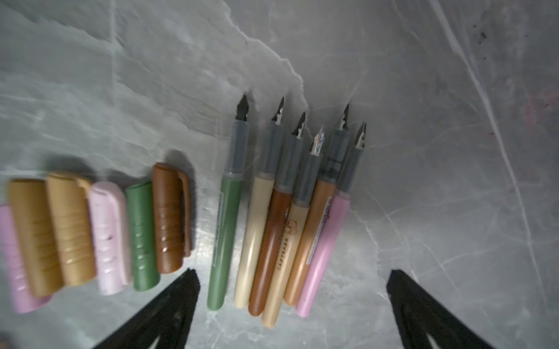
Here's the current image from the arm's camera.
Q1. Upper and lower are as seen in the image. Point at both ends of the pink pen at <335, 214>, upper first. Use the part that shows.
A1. <365, 123> and <301, 317>

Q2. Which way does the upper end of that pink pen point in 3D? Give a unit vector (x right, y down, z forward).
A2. [0.28, -0.94, -0.16]

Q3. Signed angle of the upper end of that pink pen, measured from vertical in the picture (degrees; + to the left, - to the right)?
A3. -18

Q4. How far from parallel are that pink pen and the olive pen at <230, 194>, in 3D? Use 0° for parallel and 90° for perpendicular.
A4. 7°

